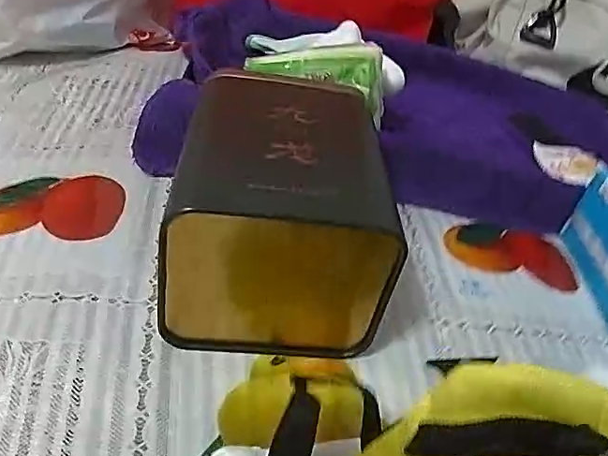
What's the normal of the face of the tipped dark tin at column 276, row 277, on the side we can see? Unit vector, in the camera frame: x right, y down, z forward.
[0.05, 0.60, -0.80]

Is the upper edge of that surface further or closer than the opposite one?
closer

